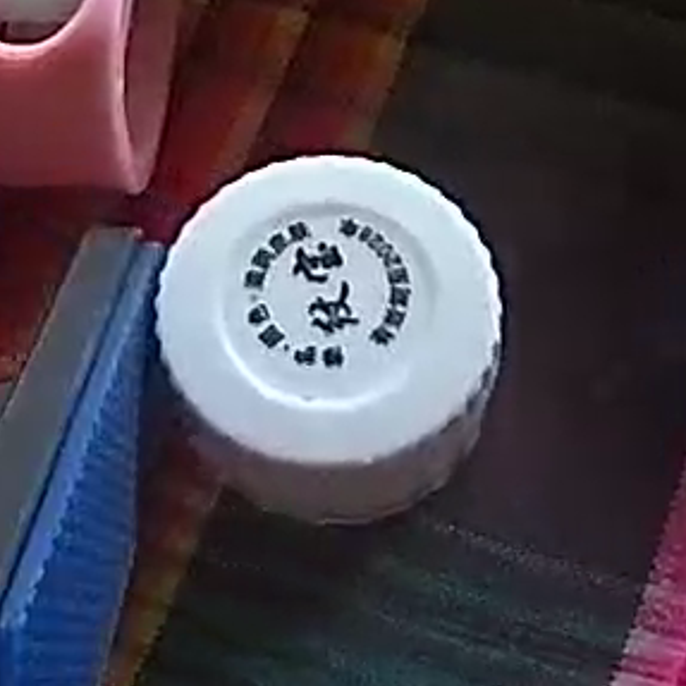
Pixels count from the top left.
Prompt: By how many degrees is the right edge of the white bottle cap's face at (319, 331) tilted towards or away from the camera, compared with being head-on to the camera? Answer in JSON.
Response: {"direction": "towards", "degrees": 3}

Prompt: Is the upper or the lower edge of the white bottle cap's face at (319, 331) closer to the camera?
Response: The lower edge.

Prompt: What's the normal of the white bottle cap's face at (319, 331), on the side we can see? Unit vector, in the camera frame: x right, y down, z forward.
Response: [-0.03, -0.27, -0.96]

